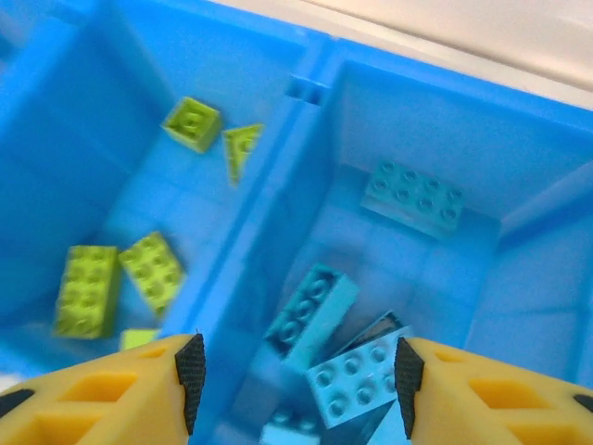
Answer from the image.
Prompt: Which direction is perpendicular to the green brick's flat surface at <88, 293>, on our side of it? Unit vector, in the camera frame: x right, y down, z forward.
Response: x=-0.05, y=-0.28, z=-0.96

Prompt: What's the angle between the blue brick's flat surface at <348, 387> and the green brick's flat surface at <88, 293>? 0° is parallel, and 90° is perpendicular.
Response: 3°.

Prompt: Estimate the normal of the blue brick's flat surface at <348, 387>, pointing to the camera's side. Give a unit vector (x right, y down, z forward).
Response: x=-0.09, y=-0.29, z=-0.95

